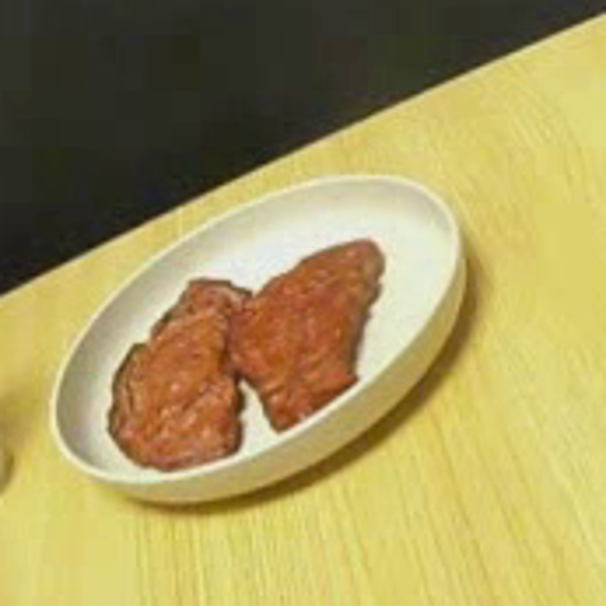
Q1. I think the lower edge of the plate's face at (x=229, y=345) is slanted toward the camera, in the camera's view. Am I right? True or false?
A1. true

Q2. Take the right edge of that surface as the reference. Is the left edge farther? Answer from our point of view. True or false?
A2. true

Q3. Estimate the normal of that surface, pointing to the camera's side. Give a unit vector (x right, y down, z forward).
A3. x=-0.45, y=-0.71, z=-0.55

